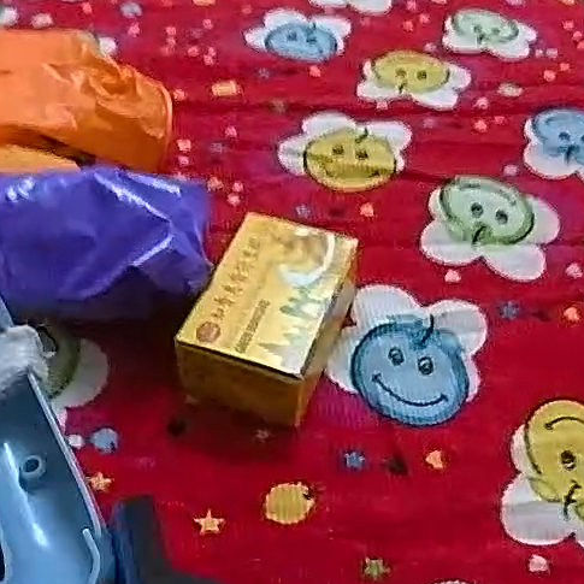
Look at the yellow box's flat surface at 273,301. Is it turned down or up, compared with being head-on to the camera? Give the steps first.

Normal (right, down, forward): (0.04, -0.68, -0.73)
Result: Up

